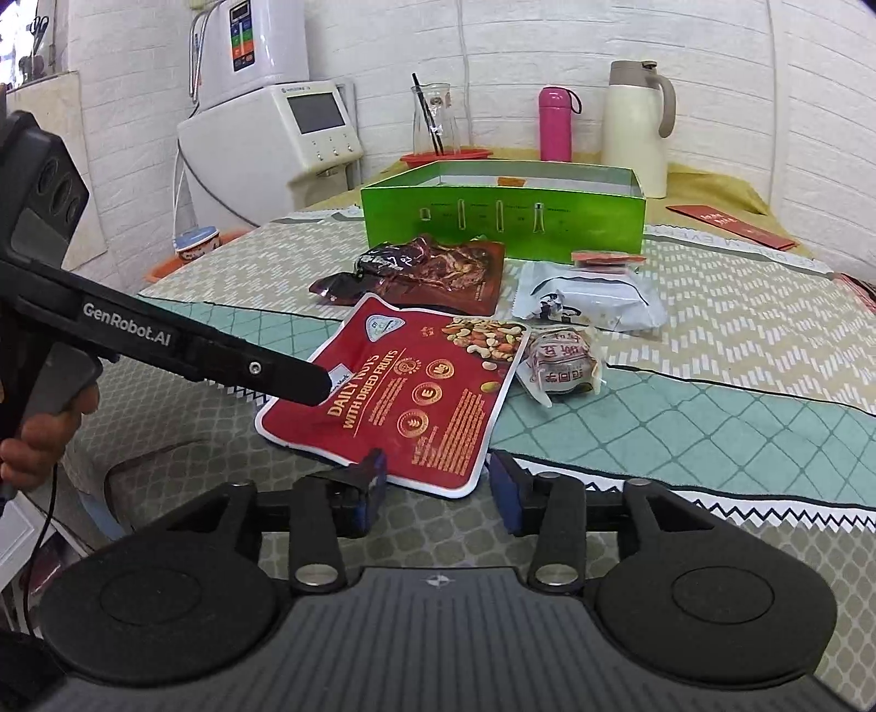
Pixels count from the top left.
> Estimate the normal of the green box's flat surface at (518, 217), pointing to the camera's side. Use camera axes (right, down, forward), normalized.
[-0.39, 0.55, -0.74]
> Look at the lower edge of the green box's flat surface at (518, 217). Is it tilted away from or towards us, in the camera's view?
away from us
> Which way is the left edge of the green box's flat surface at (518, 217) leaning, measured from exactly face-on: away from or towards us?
away from us
